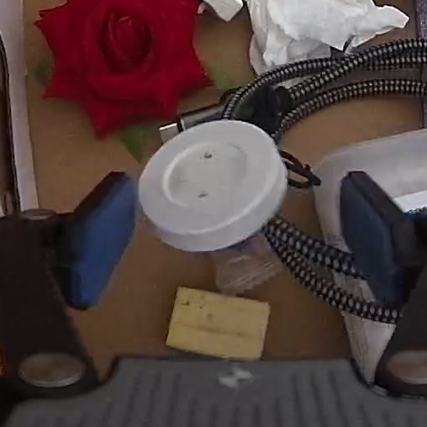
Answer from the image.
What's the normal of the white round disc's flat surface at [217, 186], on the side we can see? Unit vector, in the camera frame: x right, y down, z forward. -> x=-0.21, y=-0.64, z=-0.74
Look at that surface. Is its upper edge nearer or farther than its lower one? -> Farther
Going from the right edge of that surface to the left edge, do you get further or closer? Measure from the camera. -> Further
